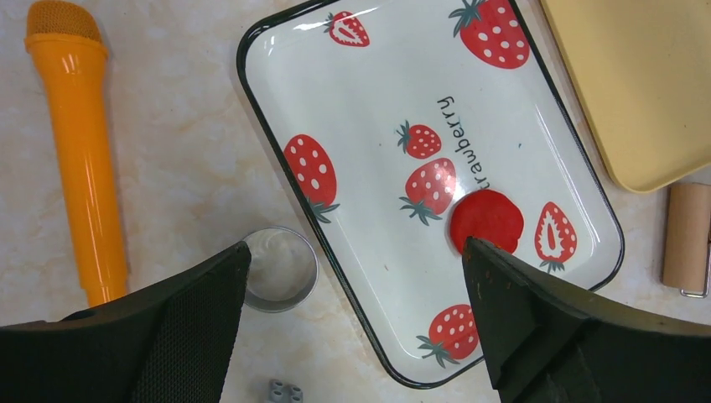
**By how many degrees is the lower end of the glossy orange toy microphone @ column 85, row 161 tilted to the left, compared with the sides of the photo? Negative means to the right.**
-9

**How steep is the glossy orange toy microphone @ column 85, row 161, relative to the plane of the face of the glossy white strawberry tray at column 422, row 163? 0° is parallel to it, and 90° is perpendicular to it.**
5°.

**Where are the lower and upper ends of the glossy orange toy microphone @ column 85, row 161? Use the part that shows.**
column 107, row 303 and column 59, row 0

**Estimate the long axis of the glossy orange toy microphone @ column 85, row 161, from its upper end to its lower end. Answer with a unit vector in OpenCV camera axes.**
x=0.10, y=0.99, z=0.07

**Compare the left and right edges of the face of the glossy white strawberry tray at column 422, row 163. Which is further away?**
The right edge.

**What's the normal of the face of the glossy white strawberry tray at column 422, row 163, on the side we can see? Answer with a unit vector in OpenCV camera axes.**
x=0.13, y=-0.03, z=-0.99

